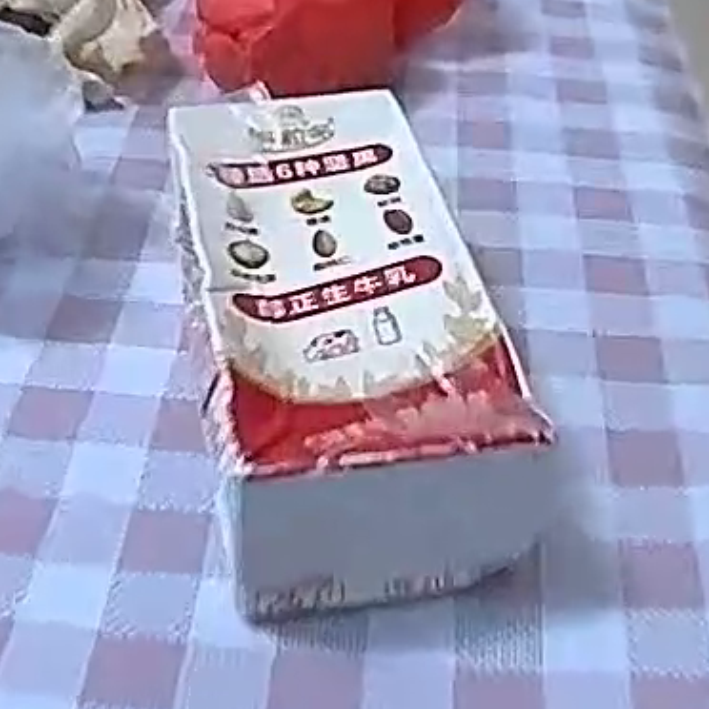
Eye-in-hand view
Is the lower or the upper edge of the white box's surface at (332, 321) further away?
the upper edge
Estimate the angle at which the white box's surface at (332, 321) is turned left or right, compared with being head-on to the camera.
0°
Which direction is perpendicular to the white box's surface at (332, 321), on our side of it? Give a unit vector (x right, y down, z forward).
(0.01, -0.73, -0.68)
